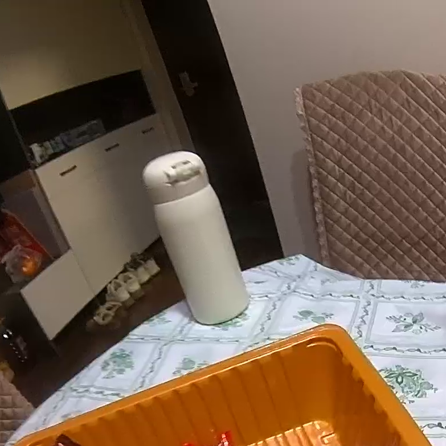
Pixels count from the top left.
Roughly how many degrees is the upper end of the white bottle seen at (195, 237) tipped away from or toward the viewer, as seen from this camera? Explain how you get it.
Ends: upper (167, 154); lower (224, 321)
Axis, lower to upper (right, down, forward): x=-0.27, y=-0.90, z=-0.33
Result: 21 degrees toward the viewer
